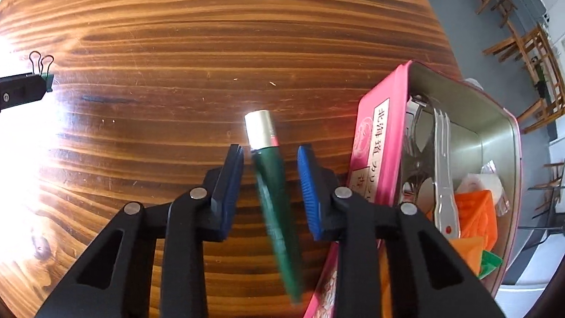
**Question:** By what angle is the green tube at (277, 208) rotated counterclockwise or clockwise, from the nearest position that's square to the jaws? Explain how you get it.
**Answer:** Ends: upper (256, 110); lower (300, 302)
Axis, lower to upper (right, down, forward): (-0.22, -0.97, 0.10)
Fingers: (-0.06, -0.52, 0.85)
Result: CCW by 15°.

